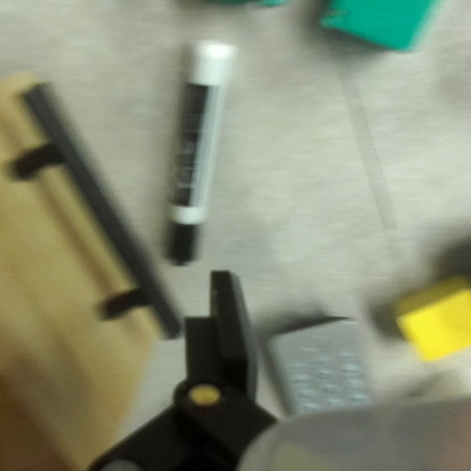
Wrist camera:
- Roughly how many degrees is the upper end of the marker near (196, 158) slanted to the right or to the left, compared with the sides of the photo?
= Right by 8°
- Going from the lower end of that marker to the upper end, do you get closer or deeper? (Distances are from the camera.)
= Closer
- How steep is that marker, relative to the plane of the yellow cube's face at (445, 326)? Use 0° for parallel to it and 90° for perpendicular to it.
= 0°
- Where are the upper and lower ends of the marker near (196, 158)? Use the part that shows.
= (213, 41) and (180, 265)
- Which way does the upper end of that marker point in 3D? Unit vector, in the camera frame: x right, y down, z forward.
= [0.17, -0.91, -0.37]
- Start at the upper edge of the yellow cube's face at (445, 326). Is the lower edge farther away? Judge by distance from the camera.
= Yep
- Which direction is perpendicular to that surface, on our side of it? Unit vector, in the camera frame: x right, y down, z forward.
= [-0.06, 0.36, -0.93]
